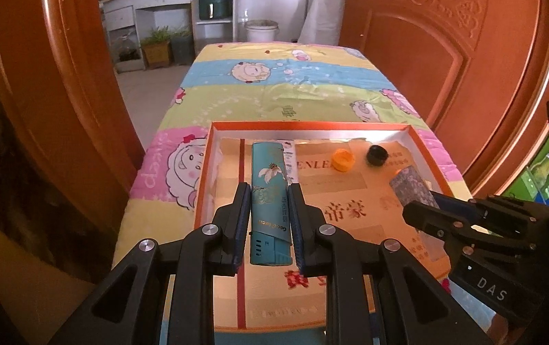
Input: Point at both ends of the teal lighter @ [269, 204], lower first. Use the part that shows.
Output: [272, 266] and [267, 141]
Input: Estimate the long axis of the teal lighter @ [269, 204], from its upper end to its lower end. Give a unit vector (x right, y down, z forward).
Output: (0.04, 0.90, -0.43)
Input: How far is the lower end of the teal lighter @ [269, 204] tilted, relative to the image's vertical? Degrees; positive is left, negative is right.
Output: -2
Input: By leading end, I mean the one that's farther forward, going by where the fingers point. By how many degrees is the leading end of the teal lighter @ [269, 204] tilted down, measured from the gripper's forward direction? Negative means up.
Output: -39
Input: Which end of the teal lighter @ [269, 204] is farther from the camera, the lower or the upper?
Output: Upper
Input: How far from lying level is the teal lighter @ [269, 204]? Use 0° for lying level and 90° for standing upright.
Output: 12°
